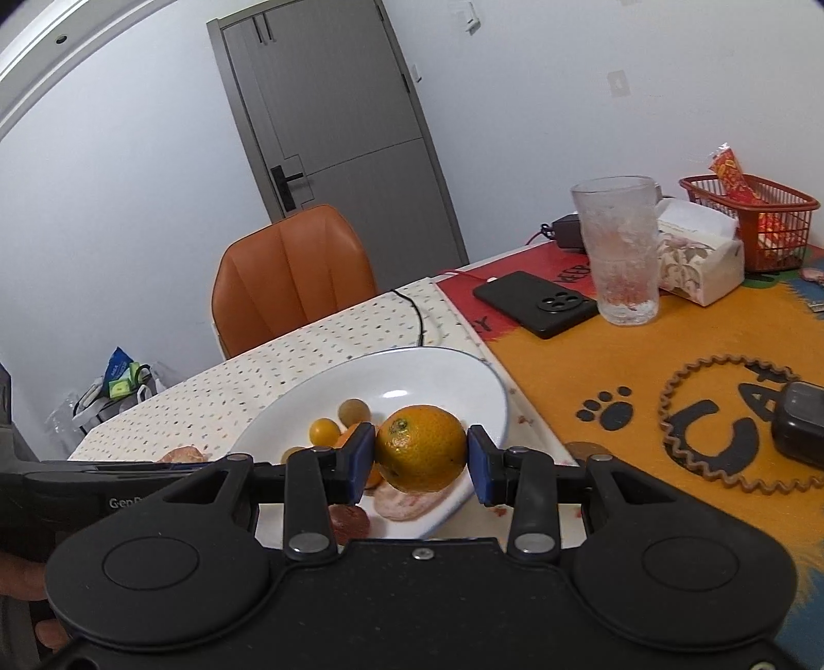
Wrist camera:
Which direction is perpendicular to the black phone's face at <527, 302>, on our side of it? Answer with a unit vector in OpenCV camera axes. x=-0.33, y=-0.85, z=-0.41
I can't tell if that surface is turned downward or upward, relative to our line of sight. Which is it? up
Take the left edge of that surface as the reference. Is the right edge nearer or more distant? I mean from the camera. nearer
